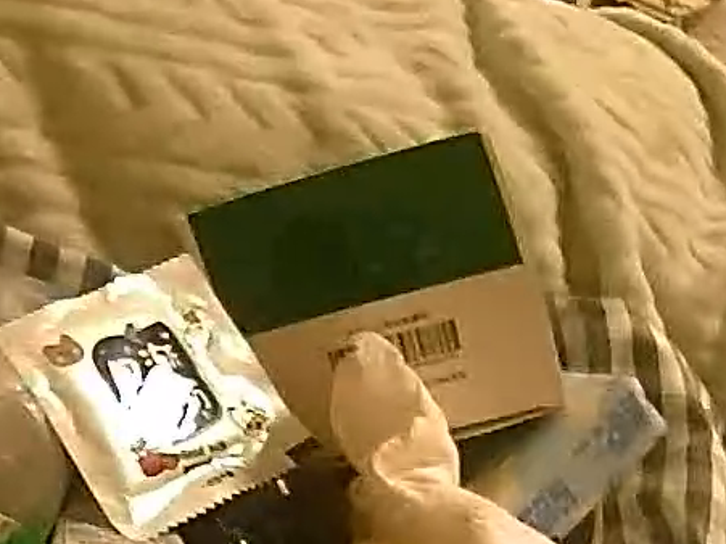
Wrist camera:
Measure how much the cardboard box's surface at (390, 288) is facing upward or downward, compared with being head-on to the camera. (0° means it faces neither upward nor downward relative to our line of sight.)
3 degrees downward.
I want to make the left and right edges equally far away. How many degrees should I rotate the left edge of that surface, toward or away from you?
Turn it 5 degrees away from me.
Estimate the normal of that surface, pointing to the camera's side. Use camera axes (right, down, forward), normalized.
(0.06, 0.04, -1.00)
